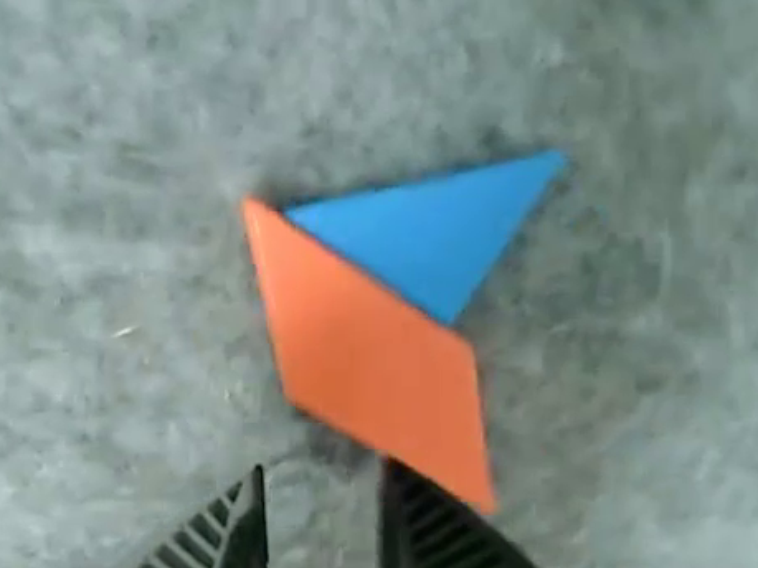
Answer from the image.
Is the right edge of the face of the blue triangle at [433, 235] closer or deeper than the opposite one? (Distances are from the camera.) deeper
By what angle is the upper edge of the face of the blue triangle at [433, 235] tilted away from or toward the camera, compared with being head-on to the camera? 3 deg toward the camera
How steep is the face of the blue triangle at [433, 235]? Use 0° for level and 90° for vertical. 2 deg
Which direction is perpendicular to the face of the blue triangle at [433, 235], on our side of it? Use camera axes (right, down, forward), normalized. (0.16, 0.12, -0.98)
